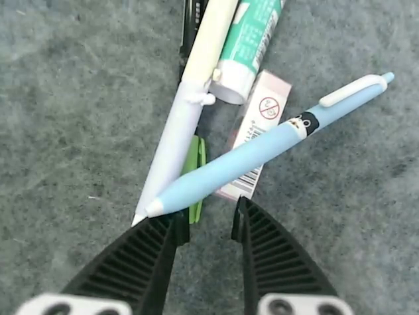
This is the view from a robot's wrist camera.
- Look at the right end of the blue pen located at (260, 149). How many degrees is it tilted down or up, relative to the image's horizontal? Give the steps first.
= Ends: right (393, 73); left (146, 214)
Result: up by 30 deg
